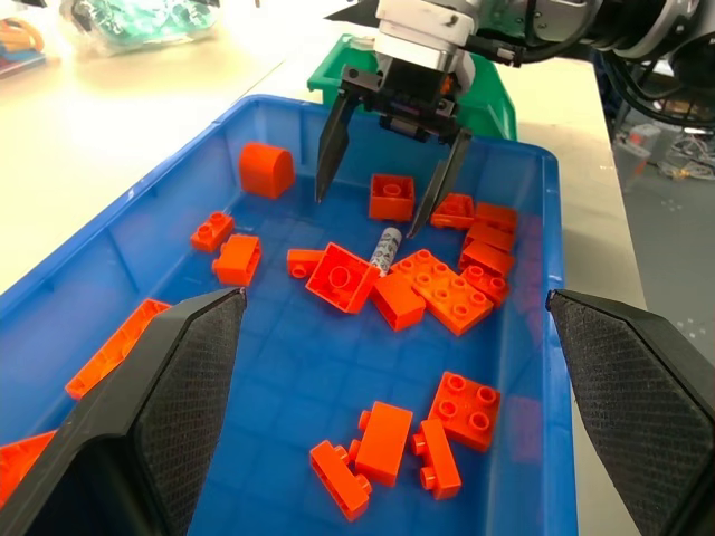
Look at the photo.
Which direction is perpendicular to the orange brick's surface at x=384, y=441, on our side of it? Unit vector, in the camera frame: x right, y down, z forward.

(0.03, -0.71, -0.70)

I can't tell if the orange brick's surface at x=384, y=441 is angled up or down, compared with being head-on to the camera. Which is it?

up

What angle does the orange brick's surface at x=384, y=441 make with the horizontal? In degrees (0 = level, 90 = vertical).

2°

